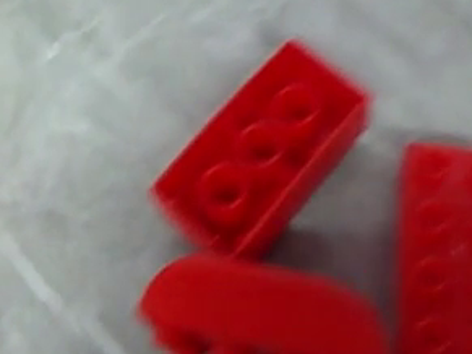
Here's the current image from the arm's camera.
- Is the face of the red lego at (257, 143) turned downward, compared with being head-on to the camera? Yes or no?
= no
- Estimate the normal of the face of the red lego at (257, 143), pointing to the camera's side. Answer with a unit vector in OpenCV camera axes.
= x=-0.05, y=-0.33, z=-0.94
